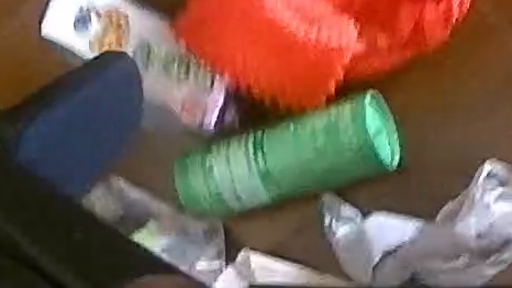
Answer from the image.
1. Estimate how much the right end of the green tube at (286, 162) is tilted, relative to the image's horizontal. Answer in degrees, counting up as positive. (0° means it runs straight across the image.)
19
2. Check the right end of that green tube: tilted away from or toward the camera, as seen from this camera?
Toward.
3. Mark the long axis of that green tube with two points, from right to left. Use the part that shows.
(397, 123) and (174, 198)
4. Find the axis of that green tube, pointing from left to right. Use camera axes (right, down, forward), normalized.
[0.87, -0.31, -0.38]
